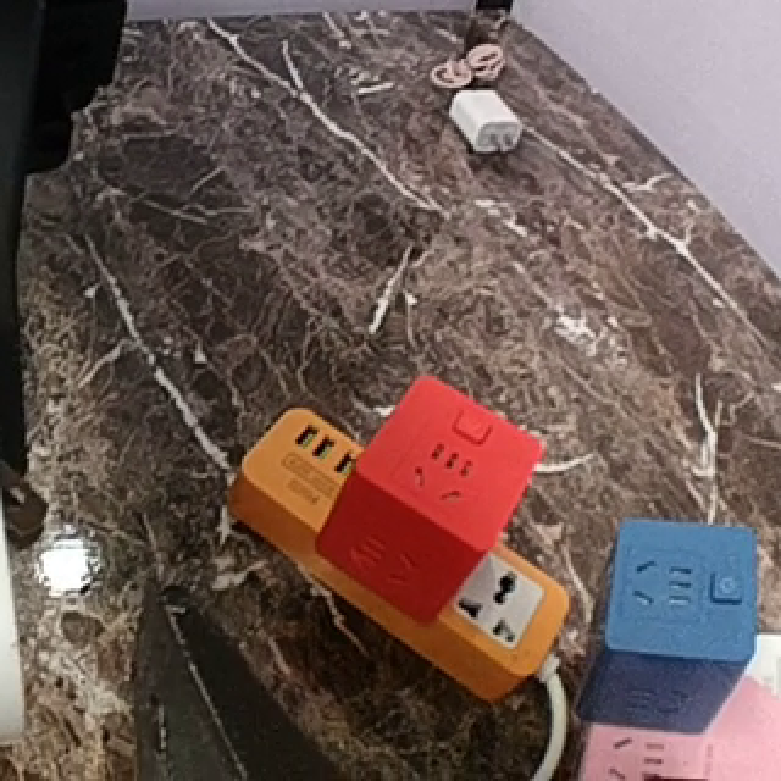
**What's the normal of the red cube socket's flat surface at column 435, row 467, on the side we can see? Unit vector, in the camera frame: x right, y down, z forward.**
(0.28, -0.59, -0.76)

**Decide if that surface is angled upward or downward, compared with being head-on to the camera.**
Upward.

